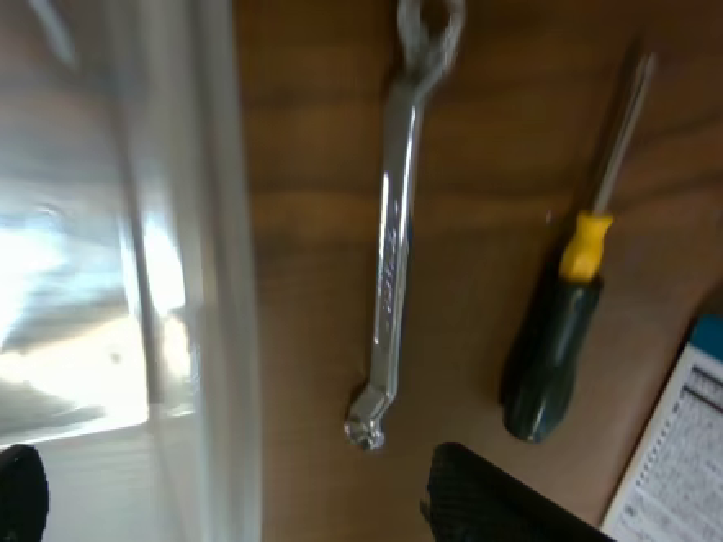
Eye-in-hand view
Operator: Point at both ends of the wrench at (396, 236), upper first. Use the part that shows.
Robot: (418, 0) and (374, 451)
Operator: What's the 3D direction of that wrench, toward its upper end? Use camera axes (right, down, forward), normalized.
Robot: (0.05, -0.89, -0.45)
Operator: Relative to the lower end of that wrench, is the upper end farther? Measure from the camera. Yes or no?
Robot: No
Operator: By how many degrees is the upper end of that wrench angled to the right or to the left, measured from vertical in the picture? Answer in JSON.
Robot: {"direction": "right", "degrees": 6}
